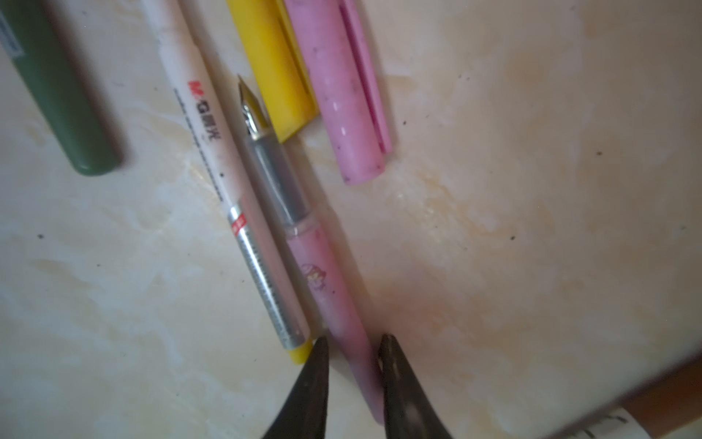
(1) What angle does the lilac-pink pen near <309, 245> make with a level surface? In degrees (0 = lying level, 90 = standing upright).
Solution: 0 deg
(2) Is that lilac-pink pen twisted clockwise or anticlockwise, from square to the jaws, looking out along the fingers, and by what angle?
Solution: 22 deg anticlockwise
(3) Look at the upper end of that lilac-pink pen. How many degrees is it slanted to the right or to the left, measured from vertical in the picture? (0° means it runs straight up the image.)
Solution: 24 deg left
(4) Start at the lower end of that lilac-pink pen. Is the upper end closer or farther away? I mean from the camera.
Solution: Closer
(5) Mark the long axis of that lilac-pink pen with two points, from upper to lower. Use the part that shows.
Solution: <235, 81> and <388, 419>
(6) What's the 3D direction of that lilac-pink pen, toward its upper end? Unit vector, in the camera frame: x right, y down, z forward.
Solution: (-0.38, -0.89, -0.27)
